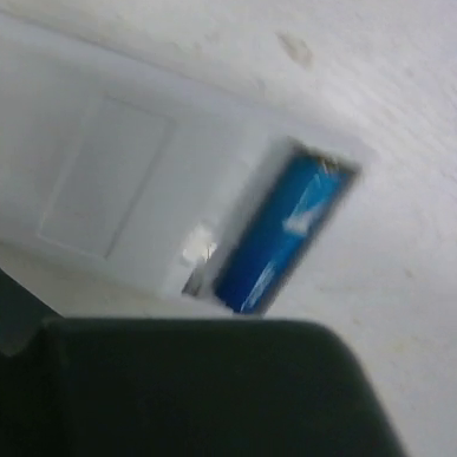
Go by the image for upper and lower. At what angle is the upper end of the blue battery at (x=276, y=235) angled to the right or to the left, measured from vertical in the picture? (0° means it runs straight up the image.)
to the right by 32°
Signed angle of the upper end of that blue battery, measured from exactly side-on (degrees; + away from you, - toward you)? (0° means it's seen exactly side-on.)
-8
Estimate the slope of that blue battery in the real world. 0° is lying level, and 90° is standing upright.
6°
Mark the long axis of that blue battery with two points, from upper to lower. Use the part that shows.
(x=323, y=158) and (x=230, y=308)
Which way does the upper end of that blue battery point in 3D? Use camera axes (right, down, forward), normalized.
[0.47, -0.87, -0.17]
